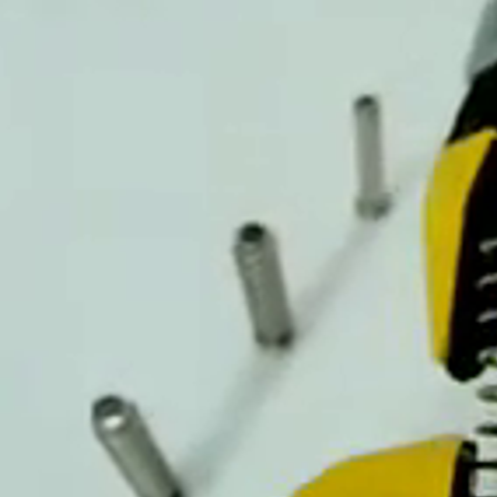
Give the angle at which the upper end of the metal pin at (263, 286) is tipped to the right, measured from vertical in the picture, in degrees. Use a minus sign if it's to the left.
-14
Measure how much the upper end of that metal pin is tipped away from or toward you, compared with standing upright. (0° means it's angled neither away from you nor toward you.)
0°
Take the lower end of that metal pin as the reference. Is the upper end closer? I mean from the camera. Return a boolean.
True
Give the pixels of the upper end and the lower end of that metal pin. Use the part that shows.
(249, 224) and (279, 348)
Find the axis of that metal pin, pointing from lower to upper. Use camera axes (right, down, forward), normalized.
x=-0.16, y=-0.68, z=-0.72
